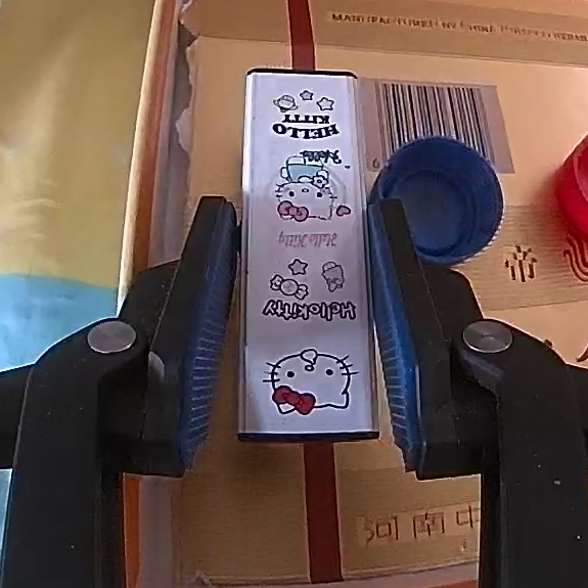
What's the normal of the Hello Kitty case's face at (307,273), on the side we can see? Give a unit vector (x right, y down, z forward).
(0.05, -0.24, -0.97)
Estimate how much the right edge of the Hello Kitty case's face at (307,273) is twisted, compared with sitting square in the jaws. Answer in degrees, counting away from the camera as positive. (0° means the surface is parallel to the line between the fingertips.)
3
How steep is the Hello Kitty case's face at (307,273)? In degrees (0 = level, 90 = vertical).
7°
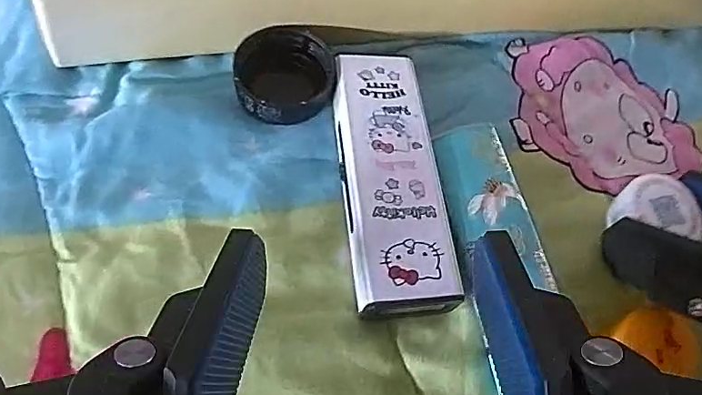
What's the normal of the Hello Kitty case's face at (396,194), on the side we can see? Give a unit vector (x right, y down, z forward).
(0.16, -0.46, -0.88)
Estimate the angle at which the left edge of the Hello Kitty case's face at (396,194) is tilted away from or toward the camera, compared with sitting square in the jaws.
10° toward
